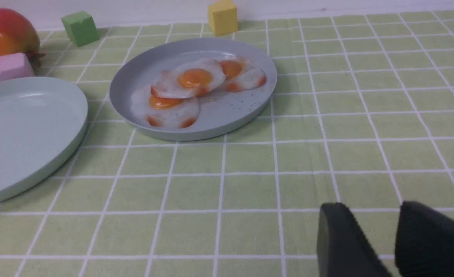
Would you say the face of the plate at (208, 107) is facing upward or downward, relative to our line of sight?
Upward
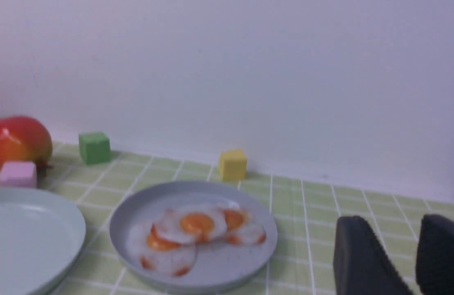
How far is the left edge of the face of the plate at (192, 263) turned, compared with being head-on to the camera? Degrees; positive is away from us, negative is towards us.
-7
